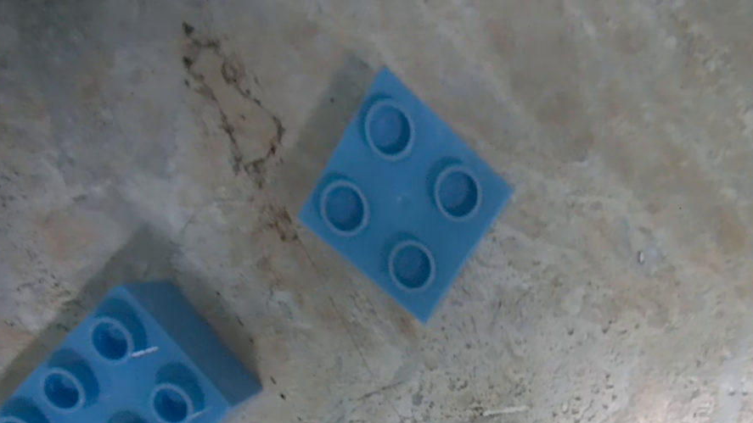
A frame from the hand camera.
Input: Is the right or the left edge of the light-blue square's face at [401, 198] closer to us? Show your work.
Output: Normal (right, down, forward): (-0.21, 0.02, -0.98)
Result: Right.
